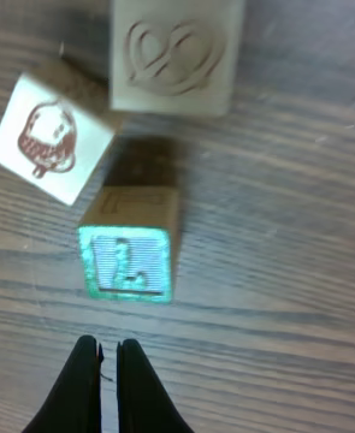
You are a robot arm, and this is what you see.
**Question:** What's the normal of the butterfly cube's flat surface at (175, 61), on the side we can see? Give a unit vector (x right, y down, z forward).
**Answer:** [-0.08, 0.48, -0.88]

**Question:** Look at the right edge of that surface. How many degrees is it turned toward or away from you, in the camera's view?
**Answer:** 5 deg toward me

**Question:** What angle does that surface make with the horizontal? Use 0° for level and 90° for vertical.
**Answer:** 0 deg

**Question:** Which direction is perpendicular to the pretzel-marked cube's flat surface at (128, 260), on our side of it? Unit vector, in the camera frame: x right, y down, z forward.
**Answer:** [-0.08, 0.48, -0.88]

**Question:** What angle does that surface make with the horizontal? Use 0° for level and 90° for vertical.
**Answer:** 0 deg

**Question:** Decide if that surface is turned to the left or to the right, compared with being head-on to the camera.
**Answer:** to the left

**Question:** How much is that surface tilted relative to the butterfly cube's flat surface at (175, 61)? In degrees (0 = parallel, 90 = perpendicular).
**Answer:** 0 deg

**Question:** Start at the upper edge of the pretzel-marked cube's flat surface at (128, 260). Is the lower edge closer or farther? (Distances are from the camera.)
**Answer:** farther

